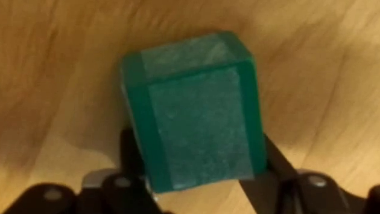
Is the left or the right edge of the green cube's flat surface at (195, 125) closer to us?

the left edge

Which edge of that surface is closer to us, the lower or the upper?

the upper edge

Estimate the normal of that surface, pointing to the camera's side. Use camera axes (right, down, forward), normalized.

[0.18, 0.37, -0.91]

